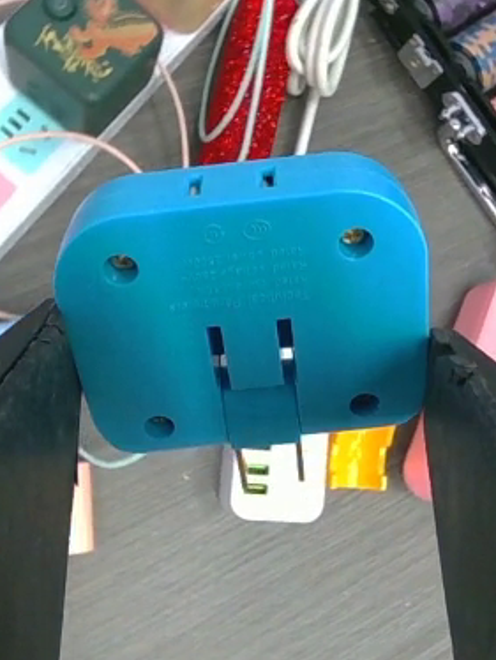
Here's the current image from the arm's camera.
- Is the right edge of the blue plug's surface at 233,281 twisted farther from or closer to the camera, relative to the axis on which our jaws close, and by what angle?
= 2 degrees farther
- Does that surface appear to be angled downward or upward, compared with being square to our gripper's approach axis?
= Up
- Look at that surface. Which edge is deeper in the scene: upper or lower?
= Lower
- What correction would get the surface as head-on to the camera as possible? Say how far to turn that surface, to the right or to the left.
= Turn it 1 degree right
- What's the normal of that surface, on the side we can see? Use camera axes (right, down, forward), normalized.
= (0.00, 0.59, -0.80)
